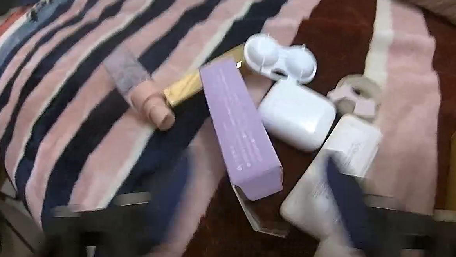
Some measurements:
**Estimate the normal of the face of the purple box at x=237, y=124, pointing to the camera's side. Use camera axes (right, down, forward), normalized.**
(-0.22, -0.54, -0.81)

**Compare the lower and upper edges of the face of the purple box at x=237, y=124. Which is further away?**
The upper edge.

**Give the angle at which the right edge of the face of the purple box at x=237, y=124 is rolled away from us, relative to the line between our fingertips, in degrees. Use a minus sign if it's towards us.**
-8

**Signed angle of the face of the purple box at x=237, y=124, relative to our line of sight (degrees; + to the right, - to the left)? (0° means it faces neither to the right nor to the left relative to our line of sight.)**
-13

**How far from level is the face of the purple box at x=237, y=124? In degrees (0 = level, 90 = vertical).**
7 degrees.

